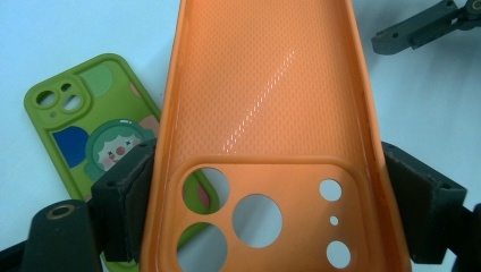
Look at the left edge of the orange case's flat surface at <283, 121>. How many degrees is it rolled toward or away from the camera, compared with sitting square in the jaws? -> 0°
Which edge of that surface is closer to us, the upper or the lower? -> the lower edge
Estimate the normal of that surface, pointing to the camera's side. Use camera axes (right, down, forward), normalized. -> x=0.01, y=-0.41, z=-0.91
